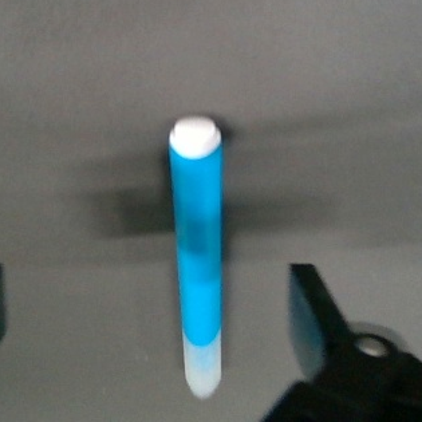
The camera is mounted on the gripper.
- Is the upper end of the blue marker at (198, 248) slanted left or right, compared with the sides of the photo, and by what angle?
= left by 1 deg
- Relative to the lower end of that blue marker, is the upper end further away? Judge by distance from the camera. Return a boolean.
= false
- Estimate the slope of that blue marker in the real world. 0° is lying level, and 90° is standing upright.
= 0 deg
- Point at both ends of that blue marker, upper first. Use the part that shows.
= (196, 117) and (202, 398)
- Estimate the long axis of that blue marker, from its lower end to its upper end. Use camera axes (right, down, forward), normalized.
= [0.00, -0.73, -0.68]
